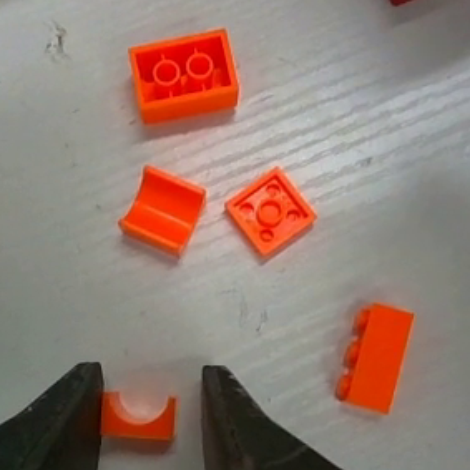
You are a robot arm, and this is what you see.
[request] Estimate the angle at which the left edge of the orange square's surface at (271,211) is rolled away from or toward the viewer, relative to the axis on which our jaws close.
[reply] 4 degrees away
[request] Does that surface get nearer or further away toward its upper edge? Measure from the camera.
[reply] further away
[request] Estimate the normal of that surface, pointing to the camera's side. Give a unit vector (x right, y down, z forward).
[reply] x=0.00, y=-0.24, z=-0.97
